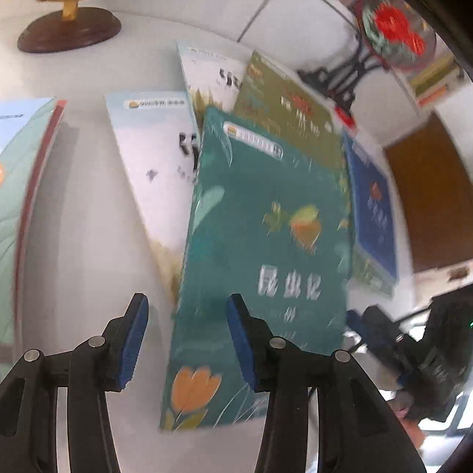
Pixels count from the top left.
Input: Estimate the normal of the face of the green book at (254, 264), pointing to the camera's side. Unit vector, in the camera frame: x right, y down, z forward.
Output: [0.52, -0.19, -0.83]
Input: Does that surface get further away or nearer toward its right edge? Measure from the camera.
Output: further away
